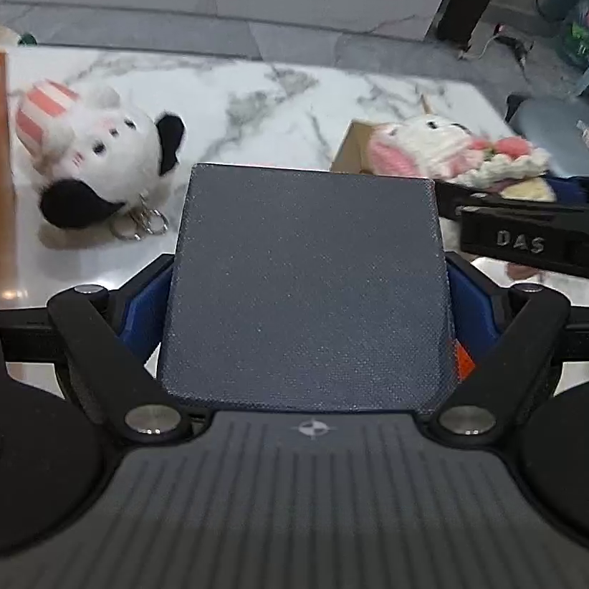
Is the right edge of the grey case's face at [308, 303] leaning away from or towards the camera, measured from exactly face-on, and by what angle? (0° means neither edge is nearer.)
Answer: 3° away from the camera
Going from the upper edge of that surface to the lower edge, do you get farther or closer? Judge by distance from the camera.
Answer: closer
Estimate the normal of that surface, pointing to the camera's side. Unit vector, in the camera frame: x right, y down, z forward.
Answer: [0.03, -0.43, -0.90]
